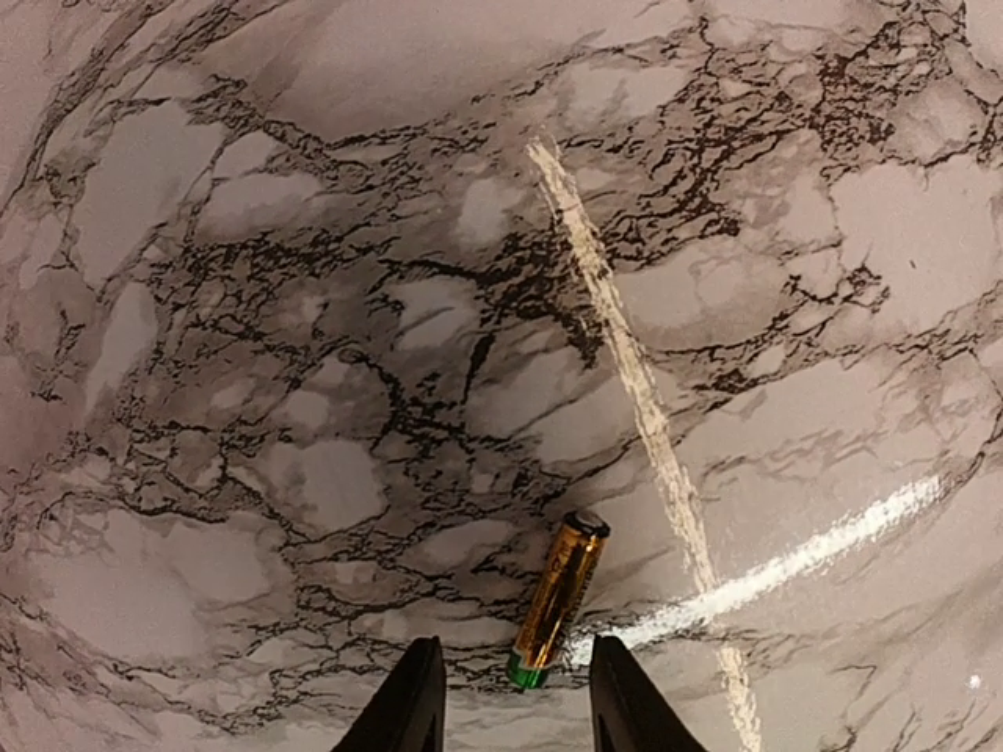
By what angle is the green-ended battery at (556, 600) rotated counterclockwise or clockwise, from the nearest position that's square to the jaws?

19 degrees CW

